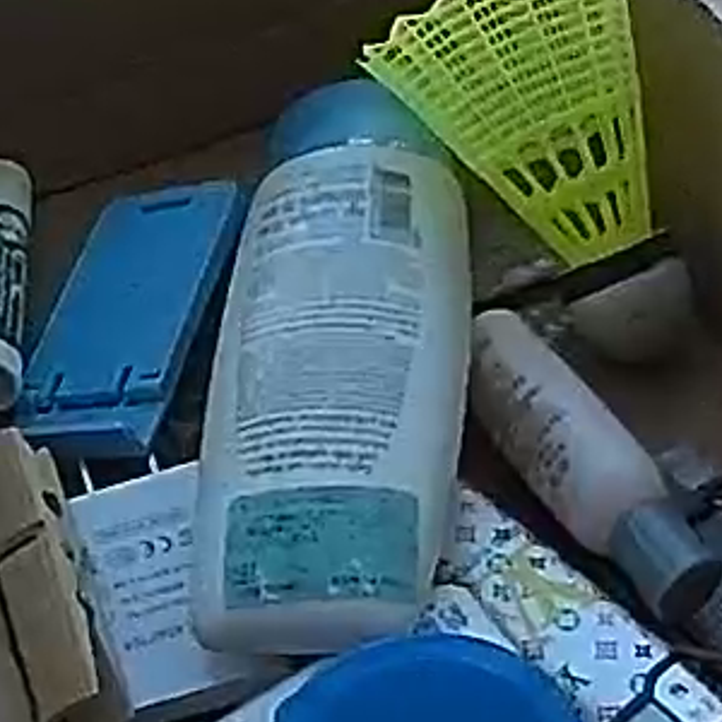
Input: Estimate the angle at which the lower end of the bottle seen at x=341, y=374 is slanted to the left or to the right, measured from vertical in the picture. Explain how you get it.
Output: Ends: lower x=286, y=664; upper x=384, y=83
Result: To the left by 10°.
